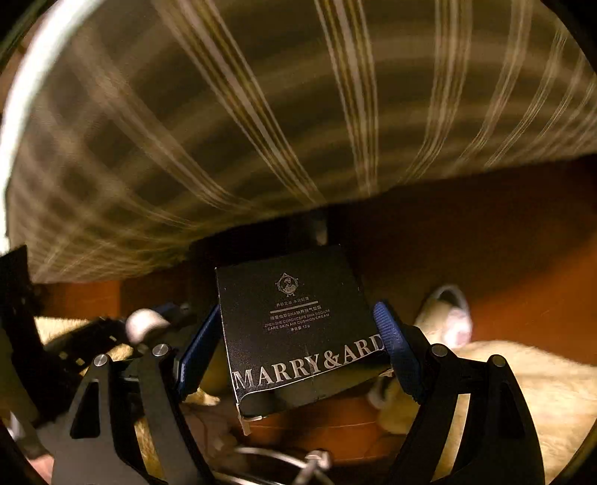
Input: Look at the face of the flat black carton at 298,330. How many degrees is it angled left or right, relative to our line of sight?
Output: Right by 5°.
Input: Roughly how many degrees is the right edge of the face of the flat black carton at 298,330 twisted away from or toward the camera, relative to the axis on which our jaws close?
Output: Away by 4°.
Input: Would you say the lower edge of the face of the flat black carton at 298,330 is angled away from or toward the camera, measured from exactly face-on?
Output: Toward.
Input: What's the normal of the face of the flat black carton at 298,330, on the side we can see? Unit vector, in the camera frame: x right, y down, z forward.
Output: (0.08, -0.64, -0.76)
